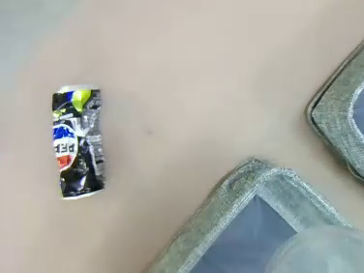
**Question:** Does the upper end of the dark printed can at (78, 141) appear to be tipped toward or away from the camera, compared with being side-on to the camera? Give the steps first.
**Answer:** Ends: upper (79, 85); lower (82, 197)
Axis, lower to upper (right, down, forward): [-0.08, -0.98, 0.17]
Result: away

